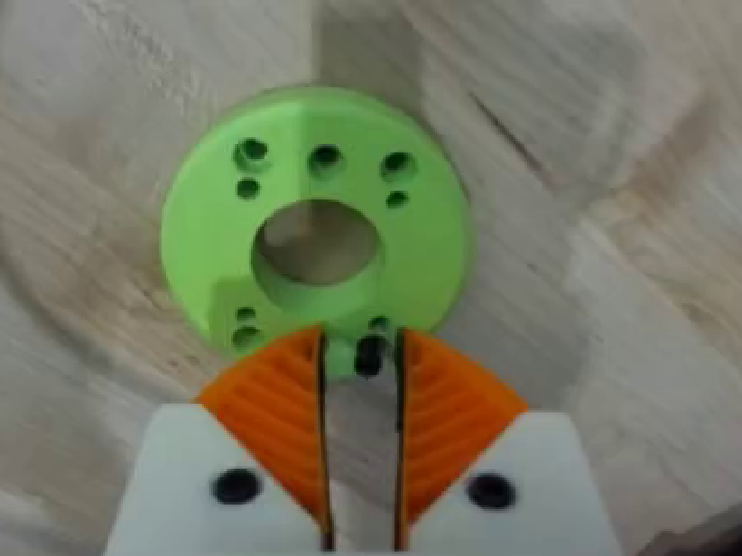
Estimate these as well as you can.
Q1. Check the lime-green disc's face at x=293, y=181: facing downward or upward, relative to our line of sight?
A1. Down.

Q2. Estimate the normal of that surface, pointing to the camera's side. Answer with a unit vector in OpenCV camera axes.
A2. (0.06, 0.48, -0.87)

